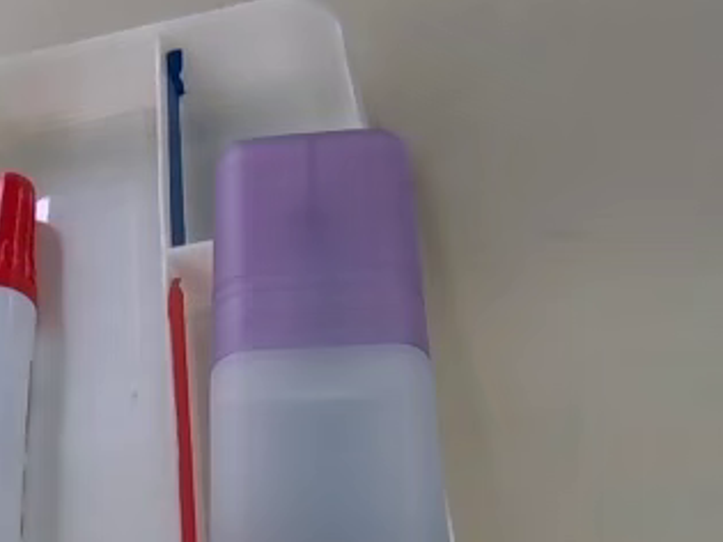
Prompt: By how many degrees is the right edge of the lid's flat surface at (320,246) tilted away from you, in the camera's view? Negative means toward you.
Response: -4

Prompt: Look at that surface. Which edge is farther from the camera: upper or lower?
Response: upper

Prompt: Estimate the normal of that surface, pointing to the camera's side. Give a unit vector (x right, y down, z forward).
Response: (-0.01, -0.55, -0.83)

